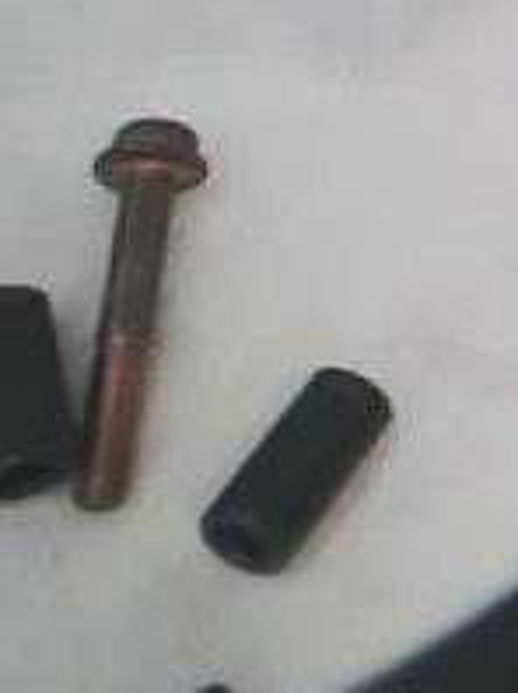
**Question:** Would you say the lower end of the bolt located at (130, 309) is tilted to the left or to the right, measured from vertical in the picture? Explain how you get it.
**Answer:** Ends: lower (99, 509); upper (161, 120)
Result: To the left.

